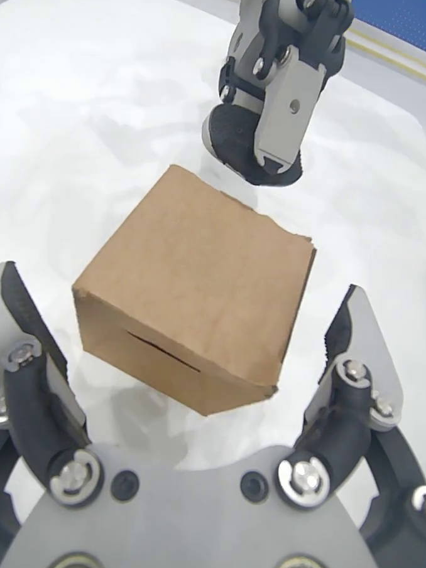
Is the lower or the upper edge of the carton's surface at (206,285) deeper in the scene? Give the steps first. Normal (right, down, forward): [0.33, -0.43, -0.84]
Result: upper
